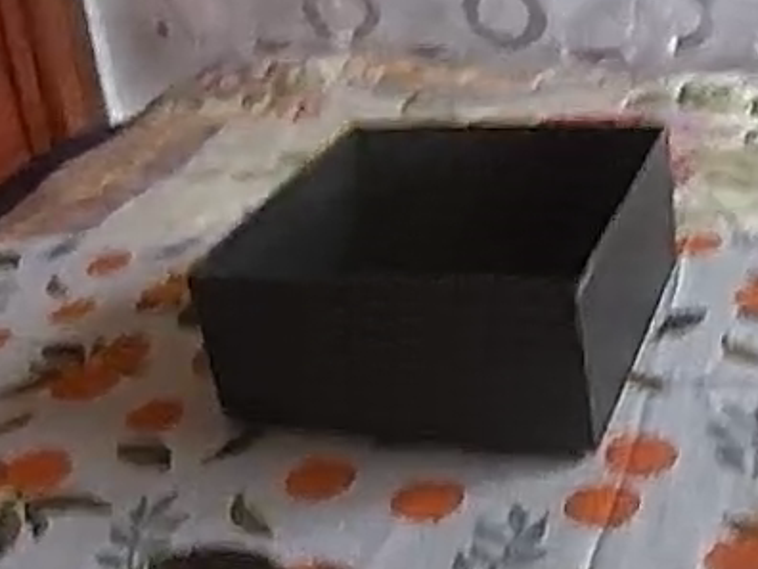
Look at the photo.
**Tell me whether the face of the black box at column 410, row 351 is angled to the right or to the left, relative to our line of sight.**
Left

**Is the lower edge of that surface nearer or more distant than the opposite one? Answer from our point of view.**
More distant

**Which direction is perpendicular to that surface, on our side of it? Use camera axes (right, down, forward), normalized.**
x=-0.40, y=0.48, z=-0.78

